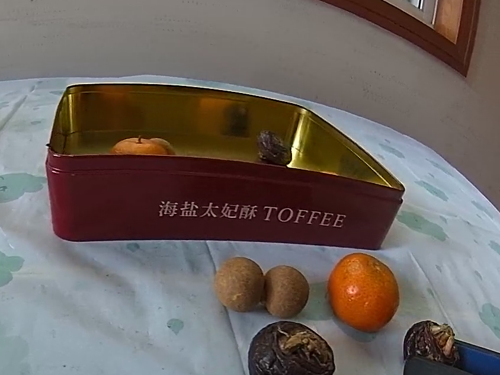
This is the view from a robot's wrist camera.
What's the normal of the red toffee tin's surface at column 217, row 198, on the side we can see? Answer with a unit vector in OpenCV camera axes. x=0.33, y=0.46, z=-0.82
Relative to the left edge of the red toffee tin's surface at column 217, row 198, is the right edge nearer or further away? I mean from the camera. Further away.
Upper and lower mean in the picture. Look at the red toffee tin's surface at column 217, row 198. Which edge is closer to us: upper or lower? Upper.
